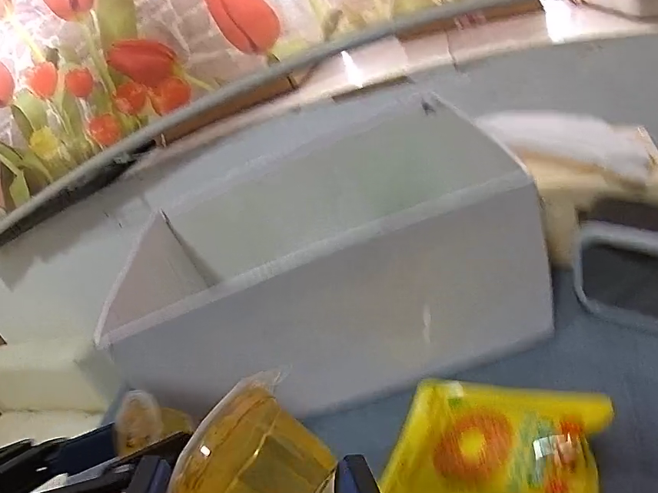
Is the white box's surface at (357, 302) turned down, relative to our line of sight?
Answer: yes
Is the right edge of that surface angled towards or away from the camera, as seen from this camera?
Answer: away
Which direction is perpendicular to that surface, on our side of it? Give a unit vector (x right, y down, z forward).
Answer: [0.09, 0.48, -0.87]
